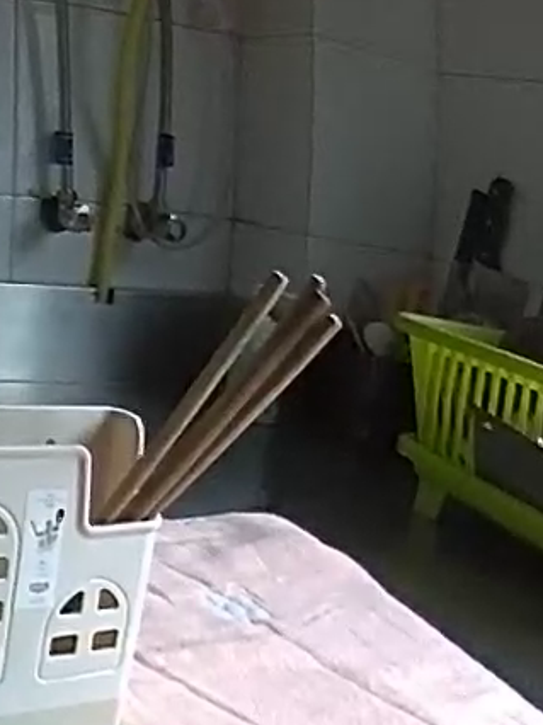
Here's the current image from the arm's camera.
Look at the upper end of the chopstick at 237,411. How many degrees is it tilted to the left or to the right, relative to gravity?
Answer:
To the right by 33°.
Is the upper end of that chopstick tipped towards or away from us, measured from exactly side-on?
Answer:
Towards us.
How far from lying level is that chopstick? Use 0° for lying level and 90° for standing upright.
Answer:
57°.
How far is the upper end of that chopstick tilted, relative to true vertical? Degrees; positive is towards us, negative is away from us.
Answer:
0
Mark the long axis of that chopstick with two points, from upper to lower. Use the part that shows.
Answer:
336,297 and 134,523
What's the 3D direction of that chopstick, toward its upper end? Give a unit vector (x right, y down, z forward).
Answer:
x=0.68, y=-0.73, z=-0.12
